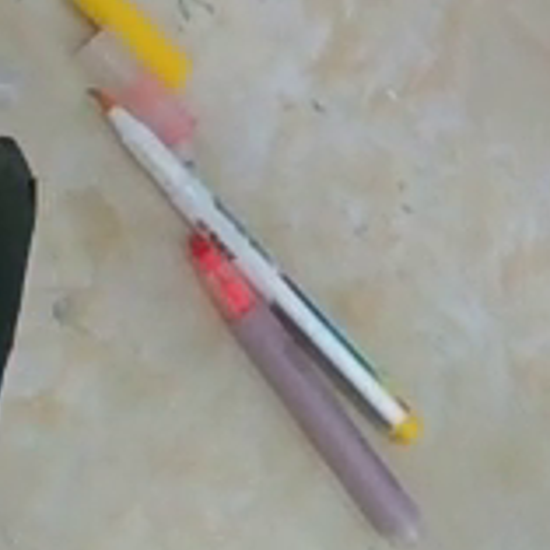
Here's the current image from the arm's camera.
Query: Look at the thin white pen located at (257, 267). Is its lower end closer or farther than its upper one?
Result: farther
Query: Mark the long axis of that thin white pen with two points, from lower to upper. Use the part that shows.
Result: (415, 435) and (102, 100)
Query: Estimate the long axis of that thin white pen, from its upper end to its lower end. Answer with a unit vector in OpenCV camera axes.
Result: [0.68, 0.72, 0.15]
